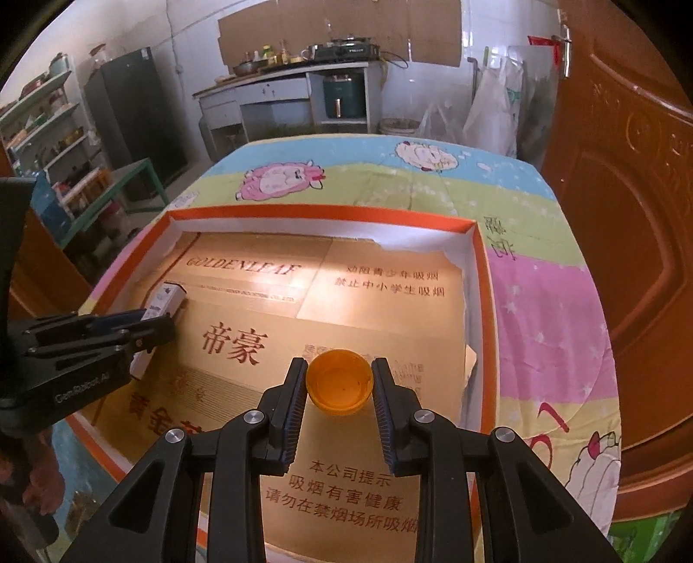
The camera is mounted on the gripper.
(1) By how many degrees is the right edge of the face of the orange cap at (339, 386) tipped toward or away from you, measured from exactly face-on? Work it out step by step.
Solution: Normal (right, down, forward): x=-0.01, y=-0.37, z=-0.93
Result: 2° toward me
